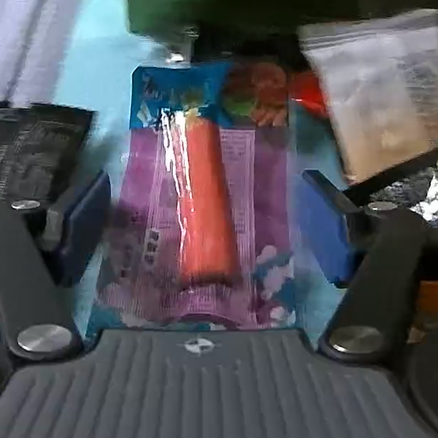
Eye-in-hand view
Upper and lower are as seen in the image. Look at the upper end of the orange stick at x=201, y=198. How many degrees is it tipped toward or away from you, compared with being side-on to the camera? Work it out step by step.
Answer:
Ends: upper x=190, y=110; lower x=213, y=286
Axis, lower to upper (right, down, forward): [-0.13, -0.89, 0.45]
Result: away from me by 30°
